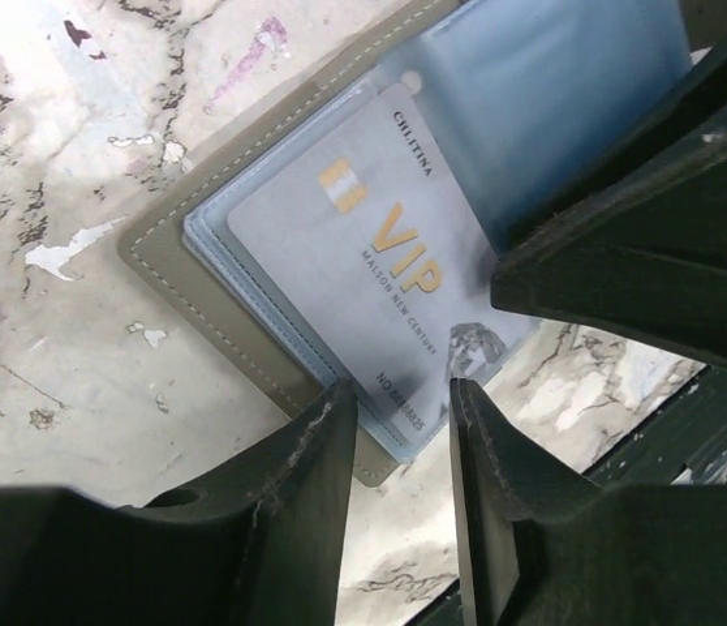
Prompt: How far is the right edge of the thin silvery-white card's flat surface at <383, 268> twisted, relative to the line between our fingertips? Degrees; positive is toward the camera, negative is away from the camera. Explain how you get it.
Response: Normal (right, down, forward): (0.42, 0.28, -0.86)
Line between the fingertips: (0.99, 0.00, -0.11)
Result: -31

